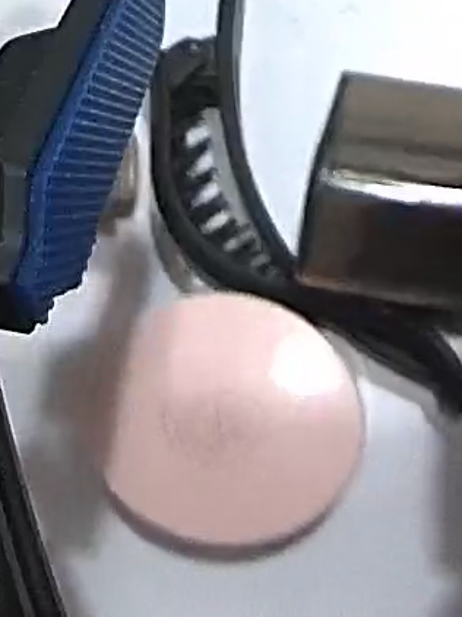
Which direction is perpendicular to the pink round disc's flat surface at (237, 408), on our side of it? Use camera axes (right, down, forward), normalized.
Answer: [-0.17, -0.05, -0.98]
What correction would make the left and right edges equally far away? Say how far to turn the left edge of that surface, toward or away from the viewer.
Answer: Turn it 10° toward the viewer
